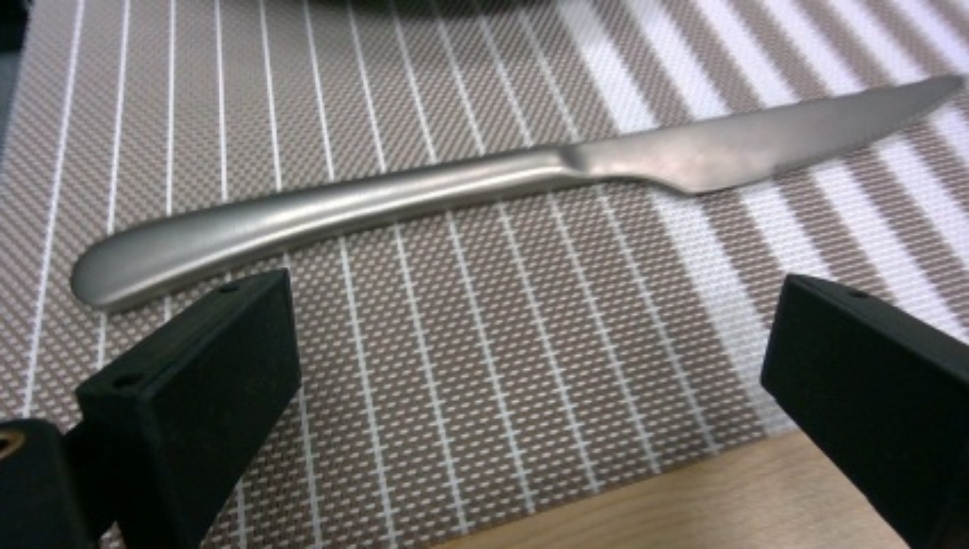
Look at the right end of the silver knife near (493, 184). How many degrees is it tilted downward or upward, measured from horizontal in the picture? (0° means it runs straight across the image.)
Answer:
Up by 10 degrees
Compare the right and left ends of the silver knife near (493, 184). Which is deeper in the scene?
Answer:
Right
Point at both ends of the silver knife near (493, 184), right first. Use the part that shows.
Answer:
(963, 103) and (63, 259)
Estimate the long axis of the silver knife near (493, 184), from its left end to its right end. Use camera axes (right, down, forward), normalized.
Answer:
x=0.97, y=-0.19, z=0.15
